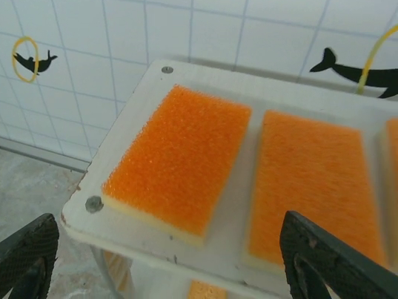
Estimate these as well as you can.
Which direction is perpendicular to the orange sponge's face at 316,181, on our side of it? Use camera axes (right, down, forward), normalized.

(0.08, -0.63, -0.77)

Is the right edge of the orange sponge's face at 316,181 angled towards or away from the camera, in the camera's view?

Away

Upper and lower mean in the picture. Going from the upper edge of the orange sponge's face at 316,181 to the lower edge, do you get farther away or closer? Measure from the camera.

Closer

